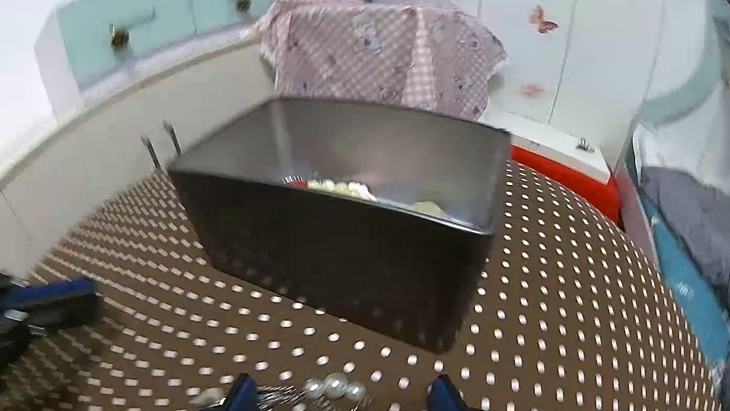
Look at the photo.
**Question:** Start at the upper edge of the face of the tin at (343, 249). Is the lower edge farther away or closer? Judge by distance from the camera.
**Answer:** farther away

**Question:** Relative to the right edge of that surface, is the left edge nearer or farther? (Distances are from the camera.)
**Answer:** farther

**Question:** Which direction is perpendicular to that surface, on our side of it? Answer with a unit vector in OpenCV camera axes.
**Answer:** x=-0.40, y=0.54, z=-0.74

